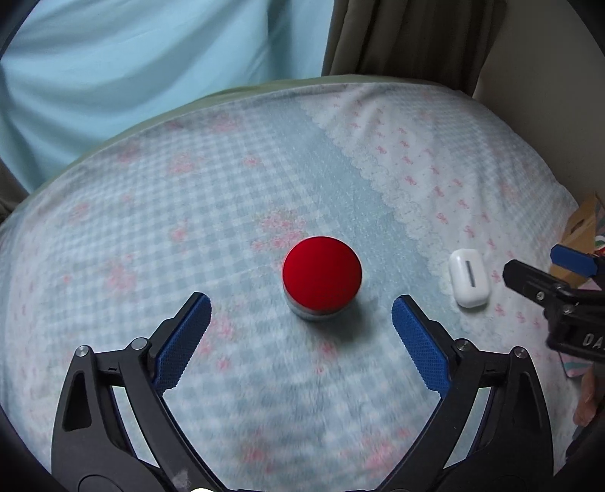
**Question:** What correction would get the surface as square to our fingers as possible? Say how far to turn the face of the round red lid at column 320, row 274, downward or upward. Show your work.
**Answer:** Normal (right, down, forward): [0.03, -0.42, -0.91]
Fingers: [-0.01, -0.32, 0.95]
Result: turn it 44 degrees down

